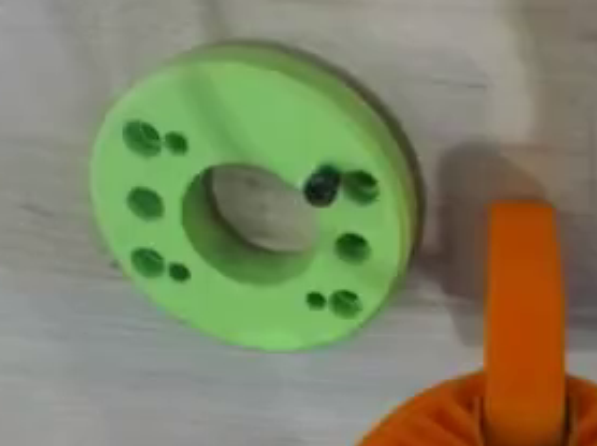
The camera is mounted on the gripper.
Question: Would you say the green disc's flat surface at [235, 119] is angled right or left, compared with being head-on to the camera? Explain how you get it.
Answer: Normal (right, down, forward): [-0.25, 0.45, -0.86]
Result: Left

